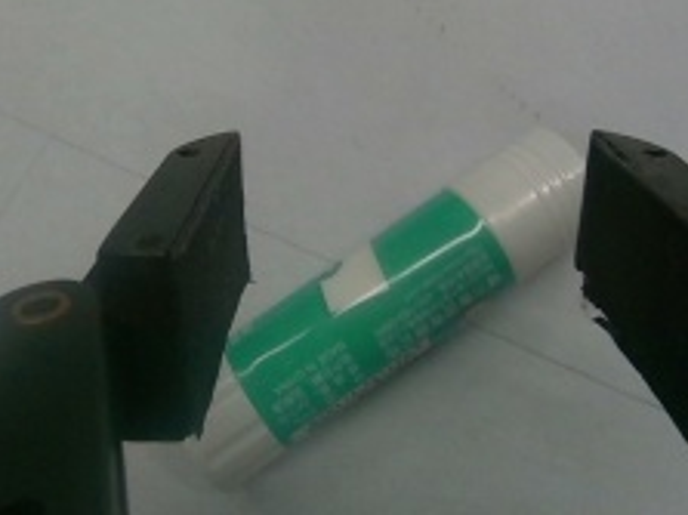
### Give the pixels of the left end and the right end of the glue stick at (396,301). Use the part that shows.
(197,455) and (583,155)

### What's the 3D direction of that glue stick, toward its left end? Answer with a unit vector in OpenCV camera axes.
[-0.80, 0.59, -0.09]

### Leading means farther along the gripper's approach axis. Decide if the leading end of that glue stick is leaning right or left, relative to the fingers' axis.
right

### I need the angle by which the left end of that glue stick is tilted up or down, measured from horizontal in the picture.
38 degrees down

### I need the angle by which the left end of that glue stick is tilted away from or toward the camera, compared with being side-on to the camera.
7 degrees toward

